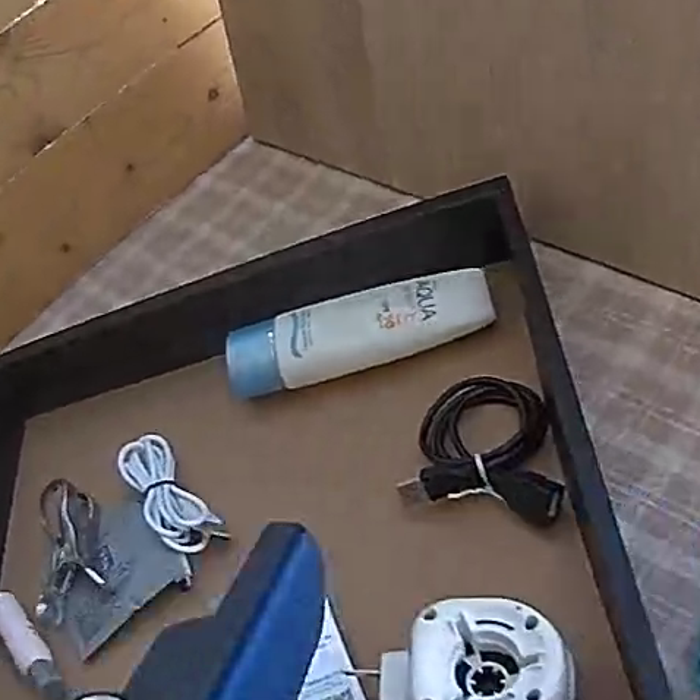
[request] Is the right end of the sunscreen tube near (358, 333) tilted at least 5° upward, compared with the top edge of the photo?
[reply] yes
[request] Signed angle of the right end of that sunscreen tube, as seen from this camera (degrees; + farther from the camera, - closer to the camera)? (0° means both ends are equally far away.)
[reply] -9
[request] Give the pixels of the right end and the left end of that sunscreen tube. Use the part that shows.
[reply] (492, 293) and (224, 374)
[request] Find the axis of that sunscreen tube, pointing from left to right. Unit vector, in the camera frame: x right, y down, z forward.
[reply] (0.94, -0.29, -0.16)
